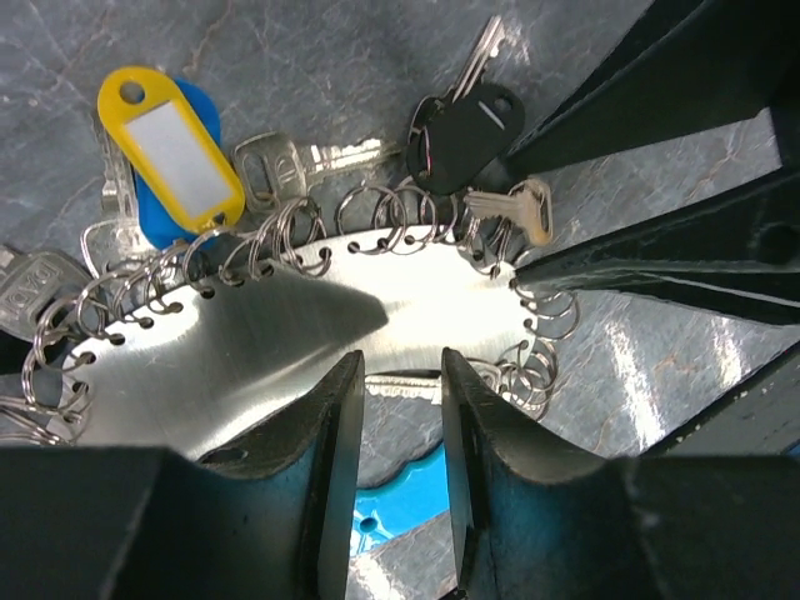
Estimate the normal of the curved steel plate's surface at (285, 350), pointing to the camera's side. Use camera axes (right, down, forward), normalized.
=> (0.32, 0.28, -0.91)
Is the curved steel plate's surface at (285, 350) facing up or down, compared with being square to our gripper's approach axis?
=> Up.
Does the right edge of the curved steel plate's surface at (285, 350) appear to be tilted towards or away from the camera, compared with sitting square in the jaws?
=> Away.
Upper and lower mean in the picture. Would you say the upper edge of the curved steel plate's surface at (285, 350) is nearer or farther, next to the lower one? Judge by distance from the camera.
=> Nearer.
